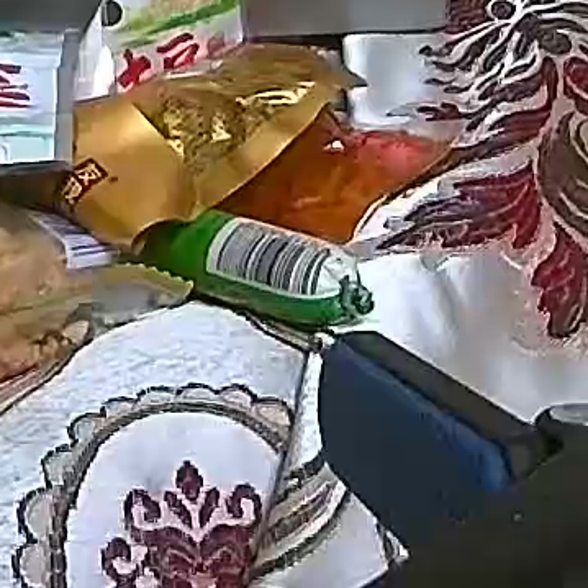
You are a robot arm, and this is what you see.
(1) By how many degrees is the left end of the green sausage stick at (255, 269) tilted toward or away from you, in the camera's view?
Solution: 28 degrees away
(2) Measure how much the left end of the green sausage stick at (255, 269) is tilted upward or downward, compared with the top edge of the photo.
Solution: 18 degrees up
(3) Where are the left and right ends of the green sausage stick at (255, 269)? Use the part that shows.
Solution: (138, 231) and (371, 307)
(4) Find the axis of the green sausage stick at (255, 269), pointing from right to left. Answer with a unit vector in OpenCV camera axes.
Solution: x=-0.86, y=-0.29, z=0.43
